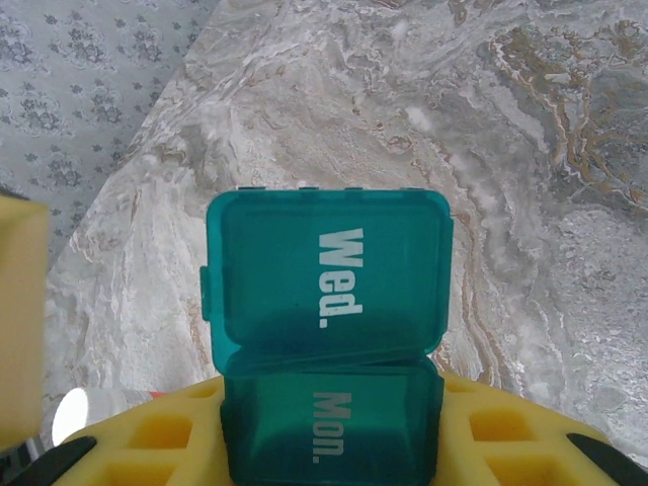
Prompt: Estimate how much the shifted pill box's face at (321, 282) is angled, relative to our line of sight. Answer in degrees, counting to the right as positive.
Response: -2

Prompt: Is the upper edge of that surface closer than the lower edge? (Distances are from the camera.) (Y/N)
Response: Y

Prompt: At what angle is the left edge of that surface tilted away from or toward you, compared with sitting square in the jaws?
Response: Away by 1°.

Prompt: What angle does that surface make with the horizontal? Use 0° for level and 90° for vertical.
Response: 43°.

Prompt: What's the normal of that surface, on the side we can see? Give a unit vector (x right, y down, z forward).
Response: [-0.03, 0.14, -0.99]

